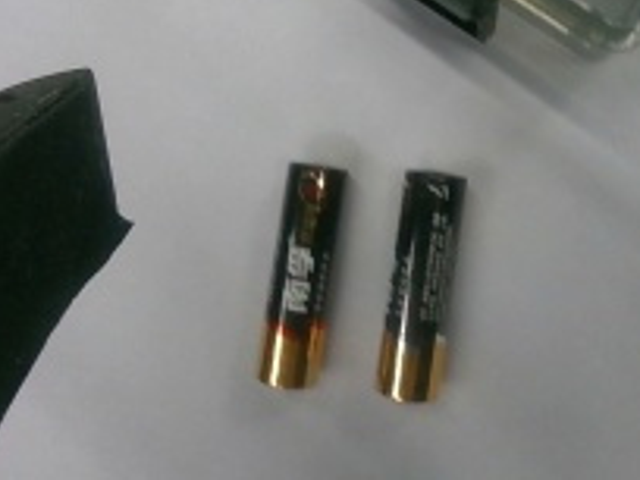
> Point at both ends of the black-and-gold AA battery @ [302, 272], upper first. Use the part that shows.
[317, 165] and [287, 388]
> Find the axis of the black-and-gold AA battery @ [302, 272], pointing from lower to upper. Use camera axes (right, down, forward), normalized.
[0.12, -0.98, -0.14]
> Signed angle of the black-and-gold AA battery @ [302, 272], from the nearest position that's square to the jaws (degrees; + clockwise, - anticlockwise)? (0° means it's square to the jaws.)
7
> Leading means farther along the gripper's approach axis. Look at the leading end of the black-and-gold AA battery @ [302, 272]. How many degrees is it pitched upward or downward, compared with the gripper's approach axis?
69 degrees upward
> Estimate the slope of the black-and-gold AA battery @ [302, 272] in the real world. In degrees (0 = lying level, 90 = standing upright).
1 degree
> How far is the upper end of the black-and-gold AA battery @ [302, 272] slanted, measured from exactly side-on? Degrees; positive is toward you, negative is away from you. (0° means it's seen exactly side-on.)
11
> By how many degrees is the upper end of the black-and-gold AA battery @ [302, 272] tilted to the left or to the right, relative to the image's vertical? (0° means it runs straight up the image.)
8 degrees to the right
